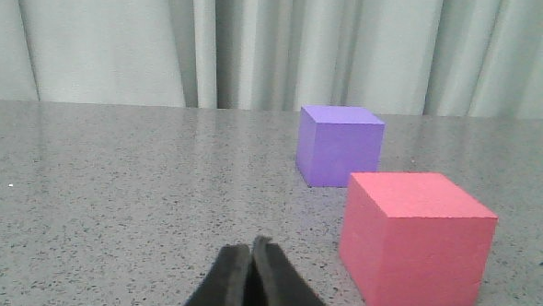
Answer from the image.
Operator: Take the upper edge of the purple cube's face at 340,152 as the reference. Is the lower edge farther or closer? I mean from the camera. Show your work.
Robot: Normal (right, down, forward): (0.12, 0.37, -0.92)
Result: farther
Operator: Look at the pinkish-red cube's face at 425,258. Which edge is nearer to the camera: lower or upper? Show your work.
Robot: Normal (right, down, forward): (0.13, 0.35, -0.93)
Result: the upper edge
